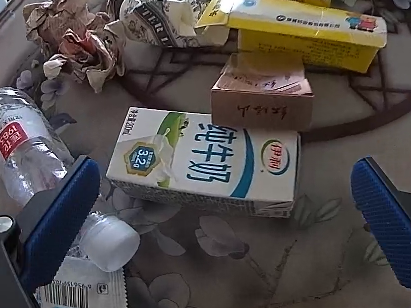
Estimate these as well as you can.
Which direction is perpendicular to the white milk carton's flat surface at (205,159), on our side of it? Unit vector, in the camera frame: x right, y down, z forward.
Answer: [-0.17, -0.42, -0.89]
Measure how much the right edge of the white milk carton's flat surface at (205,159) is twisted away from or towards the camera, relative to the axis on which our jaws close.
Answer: 7 degrees towards
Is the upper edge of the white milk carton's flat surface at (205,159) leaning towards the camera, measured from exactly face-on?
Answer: No
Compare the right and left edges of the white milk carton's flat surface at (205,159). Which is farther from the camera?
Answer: Left
